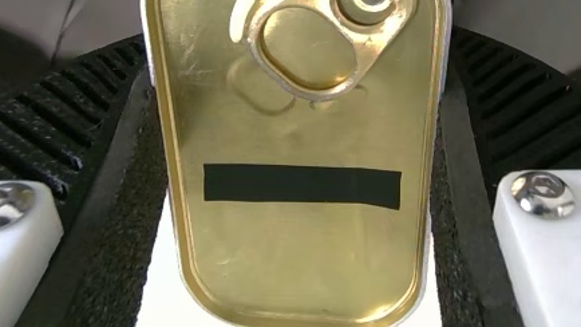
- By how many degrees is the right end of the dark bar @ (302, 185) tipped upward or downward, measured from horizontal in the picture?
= 2° downward.
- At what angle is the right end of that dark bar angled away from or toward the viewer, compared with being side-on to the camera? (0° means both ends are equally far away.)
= 6° toward the viewer.
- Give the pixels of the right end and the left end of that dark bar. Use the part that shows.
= (400, 188) and (202, 181)
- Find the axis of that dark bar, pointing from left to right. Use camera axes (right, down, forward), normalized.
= [0.99, 0.04, -0.13]
